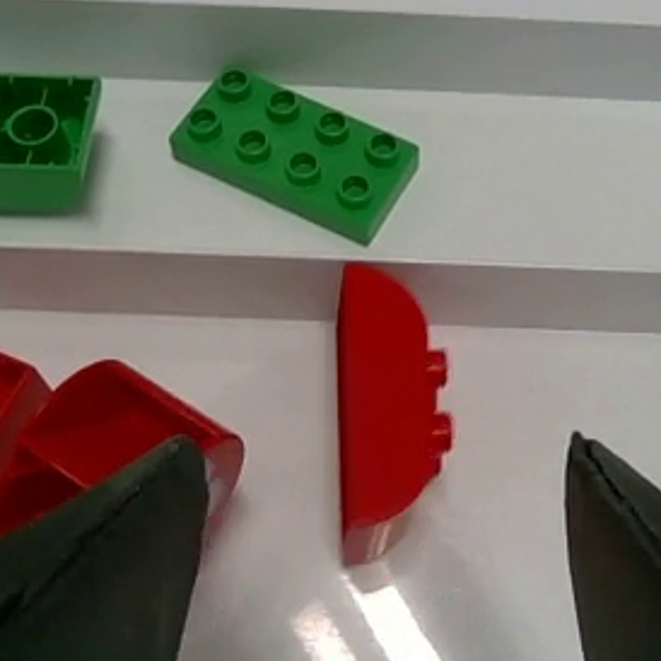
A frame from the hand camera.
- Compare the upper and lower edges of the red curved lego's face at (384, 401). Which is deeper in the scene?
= Upper.
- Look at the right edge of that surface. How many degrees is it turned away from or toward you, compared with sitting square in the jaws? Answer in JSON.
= {"direction": "away", "degrees": 9}
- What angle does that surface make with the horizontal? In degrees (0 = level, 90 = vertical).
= 7 deg.
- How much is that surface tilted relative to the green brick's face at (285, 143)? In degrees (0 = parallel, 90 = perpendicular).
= 8 deg.
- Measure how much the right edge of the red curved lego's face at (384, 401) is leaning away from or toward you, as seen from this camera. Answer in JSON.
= {"direction": "away", "degrees": 8}
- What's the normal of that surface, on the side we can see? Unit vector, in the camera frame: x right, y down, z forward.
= (0.08, -0.48, -0.87)
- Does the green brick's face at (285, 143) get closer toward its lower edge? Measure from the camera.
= Yep.
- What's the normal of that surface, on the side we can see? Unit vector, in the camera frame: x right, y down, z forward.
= (-0.07, -0.45, -0.89)
